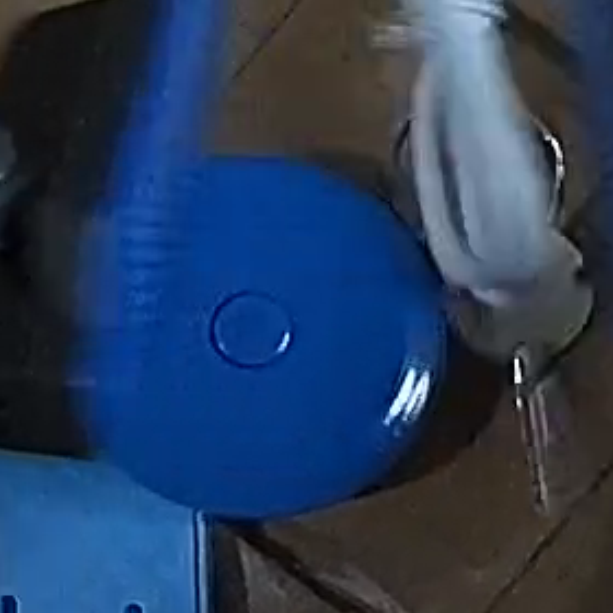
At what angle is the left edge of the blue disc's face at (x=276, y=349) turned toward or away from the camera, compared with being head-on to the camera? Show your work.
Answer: Normal (right, down, forward): (-0.05, -0.08, -1.00)
Result: Away by 4 degrees.
